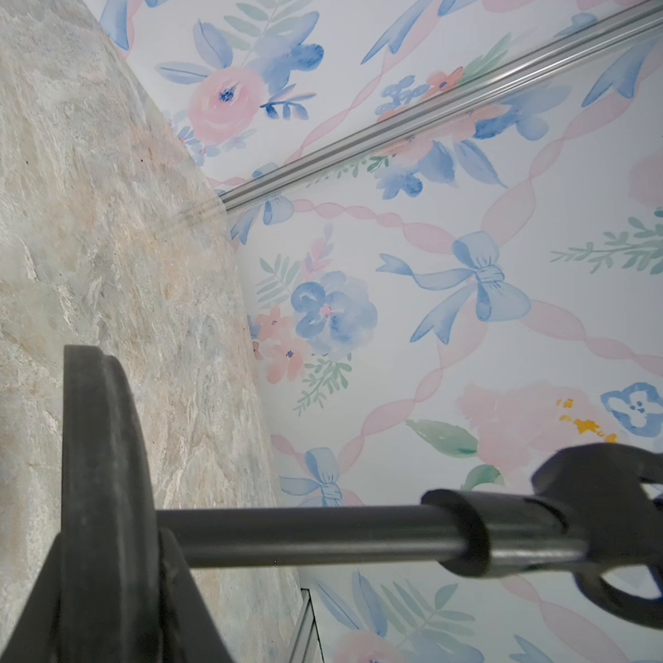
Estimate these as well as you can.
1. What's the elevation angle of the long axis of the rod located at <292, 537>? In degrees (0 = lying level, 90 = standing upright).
52°
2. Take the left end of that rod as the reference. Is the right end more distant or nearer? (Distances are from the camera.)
more distant
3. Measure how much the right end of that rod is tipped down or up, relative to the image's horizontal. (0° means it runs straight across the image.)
up by 1°
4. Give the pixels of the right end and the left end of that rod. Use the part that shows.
<464, 533> and <158, 540>
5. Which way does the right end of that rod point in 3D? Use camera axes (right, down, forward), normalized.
[0.83, 0.02, 0.56]
